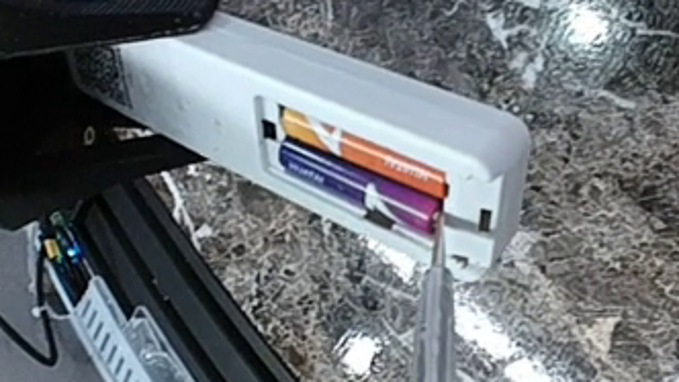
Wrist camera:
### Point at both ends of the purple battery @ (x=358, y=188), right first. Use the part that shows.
(x=439, y=224) and (x=278, y=151)

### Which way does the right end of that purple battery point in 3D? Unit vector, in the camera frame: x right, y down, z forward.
(0.81, 0.37, -0.45)

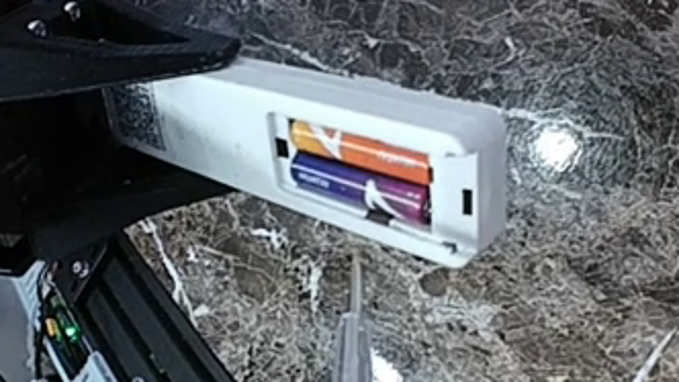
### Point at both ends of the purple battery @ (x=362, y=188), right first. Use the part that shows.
(x=432, y=209) and (x=291, y=166)

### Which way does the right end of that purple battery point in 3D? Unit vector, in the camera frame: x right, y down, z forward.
(0.78, 0.25, -0.57)

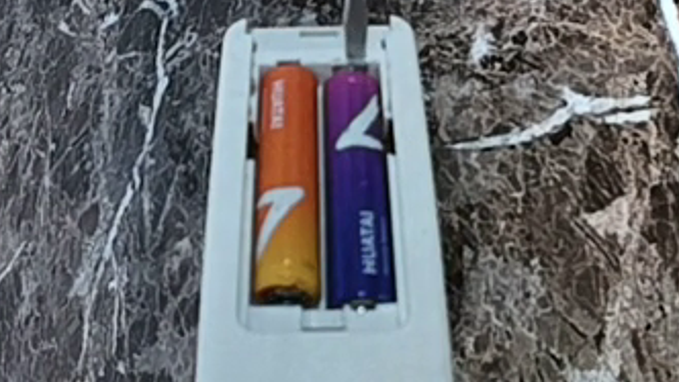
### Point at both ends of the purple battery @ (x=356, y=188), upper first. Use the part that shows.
(x=351, y=70) and (x=361, y=307)

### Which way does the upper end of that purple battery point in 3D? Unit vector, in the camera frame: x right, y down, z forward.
(-0.03, -0.85, 0.52)

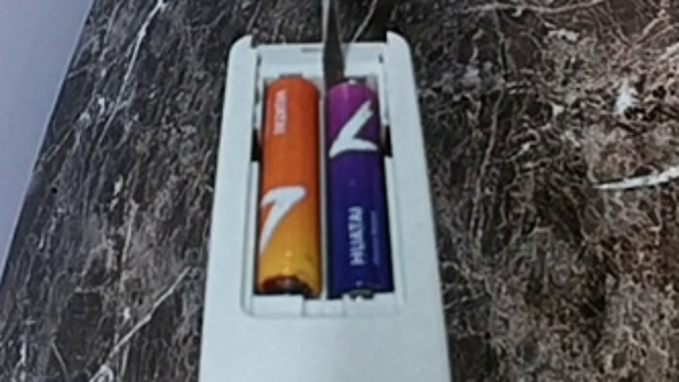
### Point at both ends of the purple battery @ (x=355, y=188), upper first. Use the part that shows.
(x=348, y=80) and (x=361, y=295)

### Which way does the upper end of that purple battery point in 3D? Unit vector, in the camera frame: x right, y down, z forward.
(-0.03, -0.80, 0.60)

